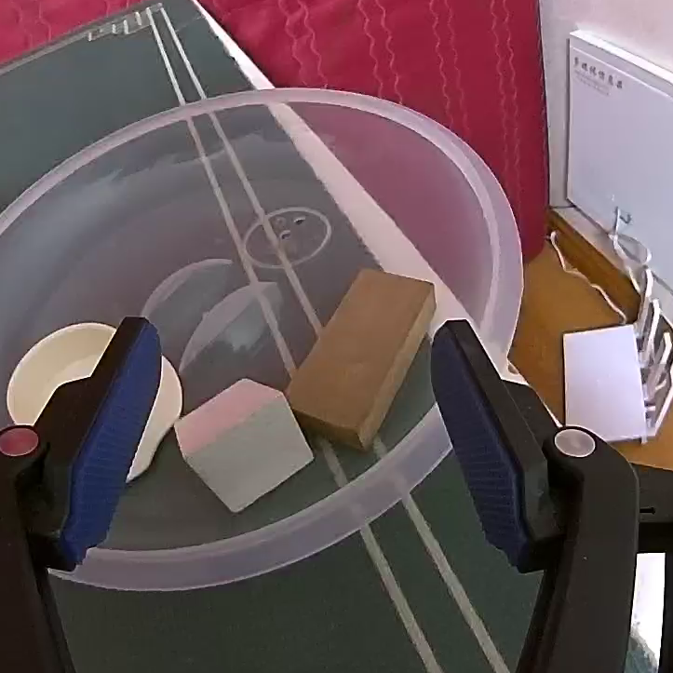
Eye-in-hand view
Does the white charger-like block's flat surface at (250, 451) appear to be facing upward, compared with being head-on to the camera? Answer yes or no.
no
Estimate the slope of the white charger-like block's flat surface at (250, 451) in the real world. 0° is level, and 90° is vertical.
86 deg
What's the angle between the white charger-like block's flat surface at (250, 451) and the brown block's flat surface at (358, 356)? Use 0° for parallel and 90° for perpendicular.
83 deg
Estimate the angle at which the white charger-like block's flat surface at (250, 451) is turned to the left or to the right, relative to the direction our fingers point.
33 deg right
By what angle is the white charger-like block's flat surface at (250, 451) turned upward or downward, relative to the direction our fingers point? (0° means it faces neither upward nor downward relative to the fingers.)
8 deg down
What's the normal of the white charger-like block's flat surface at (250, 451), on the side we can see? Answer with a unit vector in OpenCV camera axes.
[0.60, 0.52, -0.61]
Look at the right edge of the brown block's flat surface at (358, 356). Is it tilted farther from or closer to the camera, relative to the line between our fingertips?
closer
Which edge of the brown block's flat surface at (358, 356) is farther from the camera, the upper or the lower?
upper
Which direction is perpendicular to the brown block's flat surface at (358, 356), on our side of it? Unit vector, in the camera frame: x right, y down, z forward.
[-0.14, -0.57, -0.81]
